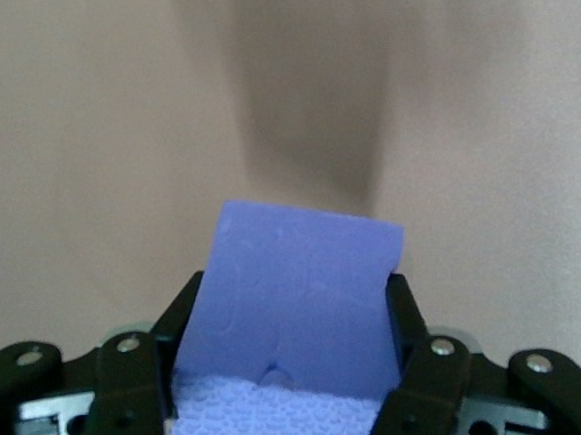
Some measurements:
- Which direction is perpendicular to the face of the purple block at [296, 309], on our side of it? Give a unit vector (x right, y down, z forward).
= (0.10, -0.70, -0.70)
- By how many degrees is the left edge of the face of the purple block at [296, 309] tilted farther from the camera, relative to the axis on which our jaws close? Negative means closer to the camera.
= -10
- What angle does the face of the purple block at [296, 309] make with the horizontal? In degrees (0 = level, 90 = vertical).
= 77 deg
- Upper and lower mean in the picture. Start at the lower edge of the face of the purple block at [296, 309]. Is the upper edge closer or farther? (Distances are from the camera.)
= farther
